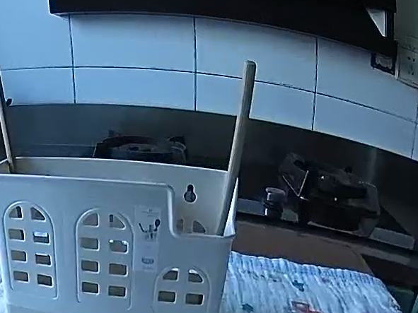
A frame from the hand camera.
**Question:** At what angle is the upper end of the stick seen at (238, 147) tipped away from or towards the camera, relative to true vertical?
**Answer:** towards by 24°

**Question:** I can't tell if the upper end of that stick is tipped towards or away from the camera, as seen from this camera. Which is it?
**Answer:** towards

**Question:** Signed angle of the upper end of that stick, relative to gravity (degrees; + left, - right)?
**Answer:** -6

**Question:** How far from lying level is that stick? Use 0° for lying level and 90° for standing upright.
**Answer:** 66°

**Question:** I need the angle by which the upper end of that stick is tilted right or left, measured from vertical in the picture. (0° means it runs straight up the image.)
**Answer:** right by 10°

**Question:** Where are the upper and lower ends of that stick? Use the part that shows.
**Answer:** (251, 60) and (219, 233)

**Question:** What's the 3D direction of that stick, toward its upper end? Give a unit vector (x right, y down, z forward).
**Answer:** x=0.15, y=-0.81, z=-0.57

